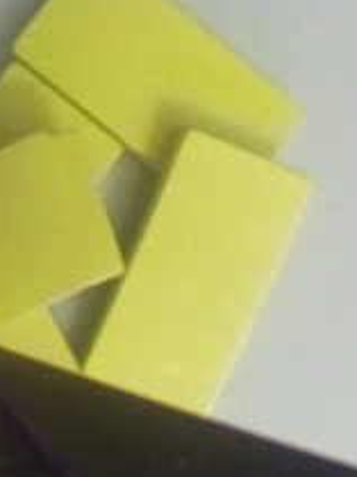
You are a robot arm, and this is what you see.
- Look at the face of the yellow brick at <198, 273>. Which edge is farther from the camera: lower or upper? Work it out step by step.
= Normal (right, down, forward): x=0.27, y=0.18, z=-0.94
Result: The lower edge
